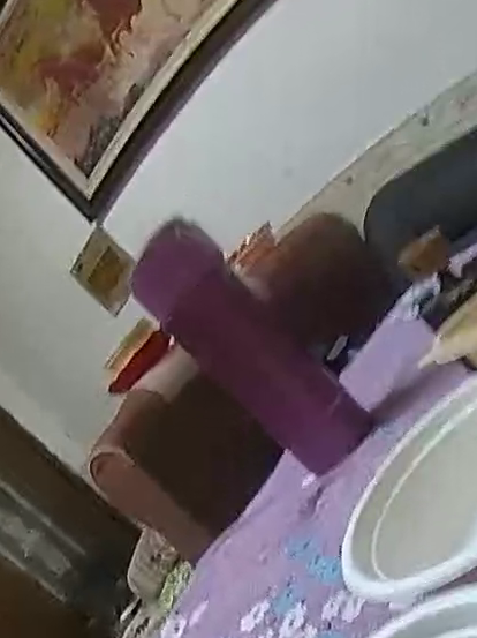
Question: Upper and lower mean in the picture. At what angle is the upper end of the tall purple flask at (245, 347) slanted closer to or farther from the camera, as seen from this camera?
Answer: 5 deg closer.

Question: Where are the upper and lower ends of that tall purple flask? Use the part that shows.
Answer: (146, 241) and (348, 453)

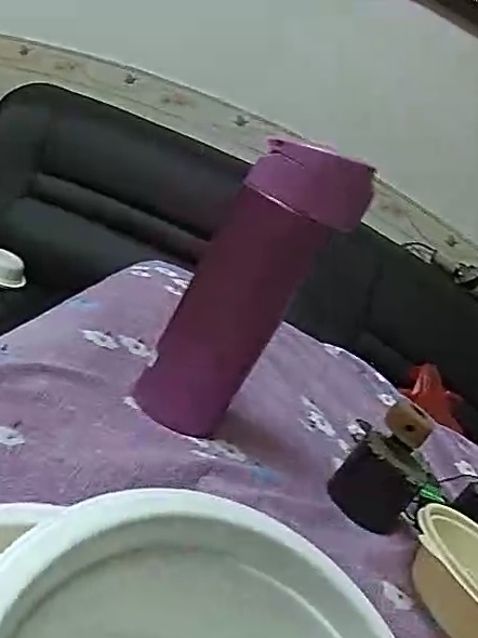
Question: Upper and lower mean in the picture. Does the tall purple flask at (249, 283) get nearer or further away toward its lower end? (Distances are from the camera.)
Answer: Further away.

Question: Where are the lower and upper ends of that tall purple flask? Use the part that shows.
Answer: (163, 426) and (334, 146)

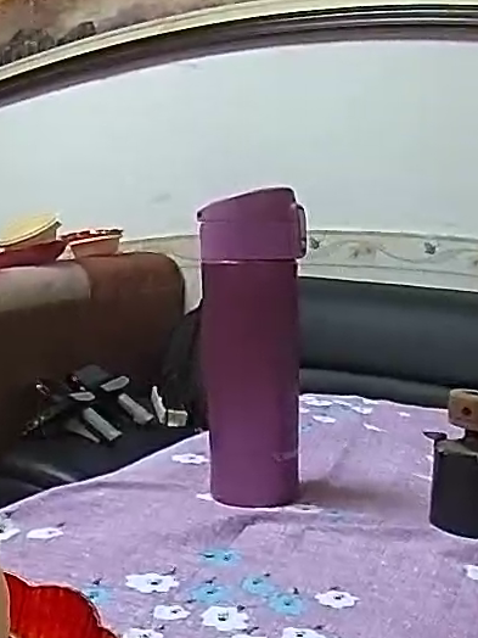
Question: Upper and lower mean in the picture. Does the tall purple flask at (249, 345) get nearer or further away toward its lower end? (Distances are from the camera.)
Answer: Further away.

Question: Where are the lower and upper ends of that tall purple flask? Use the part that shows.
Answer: (249, 506) and (245, 187)

